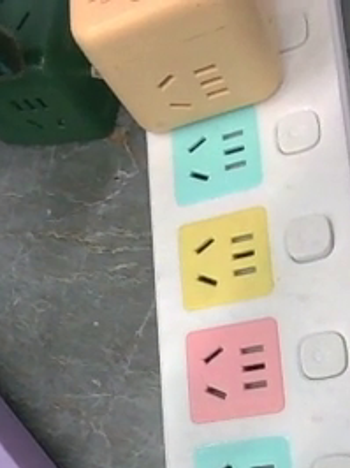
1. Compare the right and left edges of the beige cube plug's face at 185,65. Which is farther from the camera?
the right edge
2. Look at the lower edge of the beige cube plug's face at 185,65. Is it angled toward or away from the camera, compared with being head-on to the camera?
away from the camera
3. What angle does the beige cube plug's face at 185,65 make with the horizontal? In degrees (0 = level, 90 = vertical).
89 degrees
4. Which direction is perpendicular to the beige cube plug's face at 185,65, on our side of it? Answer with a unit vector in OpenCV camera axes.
(0.09, 0.87, -0.48)
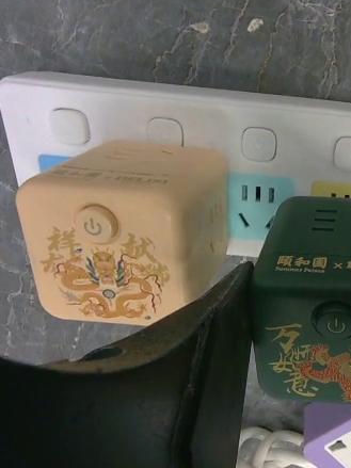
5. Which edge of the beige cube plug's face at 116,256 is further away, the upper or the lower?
the lower edge
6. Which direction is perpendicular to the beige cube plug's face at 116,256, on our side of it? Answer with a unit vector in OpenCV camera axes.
(-0.34, 0.44, -0.83)
